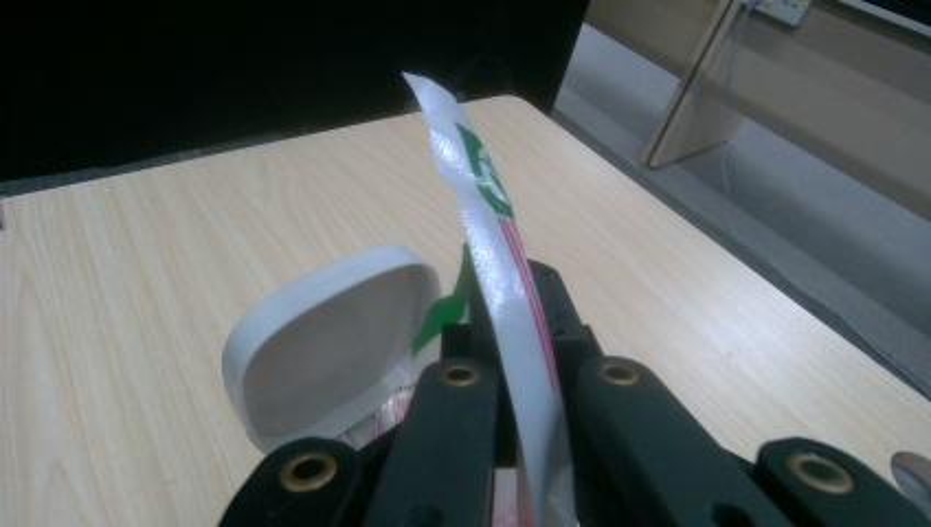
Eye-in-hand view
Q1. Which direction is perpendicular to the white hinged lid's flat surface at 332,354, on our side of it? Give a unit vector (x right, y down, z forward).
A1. (0.69, 0.62, -0.38)

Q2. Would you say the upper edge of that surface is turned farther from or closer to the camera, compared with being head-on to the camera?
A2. Closer

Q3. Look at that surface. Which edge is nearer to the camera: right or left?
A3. Left

